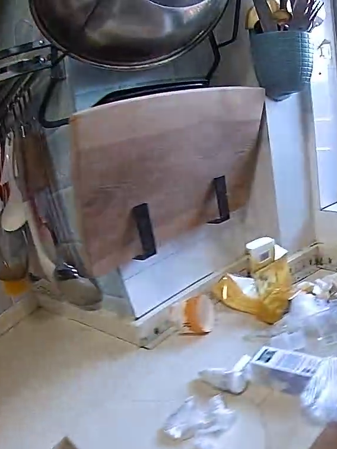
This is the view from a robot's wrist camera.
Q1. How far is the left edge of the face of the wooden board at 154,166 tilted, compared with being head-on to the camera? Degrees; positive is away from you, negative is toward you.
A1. -38

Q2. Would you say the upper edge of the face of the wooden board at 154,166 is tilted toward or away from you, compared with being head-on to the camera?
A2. Toward

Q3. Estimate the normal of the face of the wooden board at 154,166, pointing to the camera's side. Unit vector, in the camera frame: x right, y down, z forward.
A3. x=0.63, y=0.36, z=-0.68

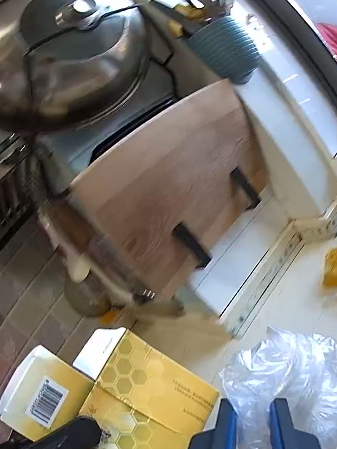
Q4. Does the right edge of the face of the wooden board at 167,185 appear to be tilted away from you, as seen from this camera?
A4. Yes

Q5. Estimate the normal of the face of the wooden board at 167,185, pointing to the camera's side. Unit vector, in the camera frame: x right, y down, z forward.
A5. x=0.61, y=0.09, z=-0.78

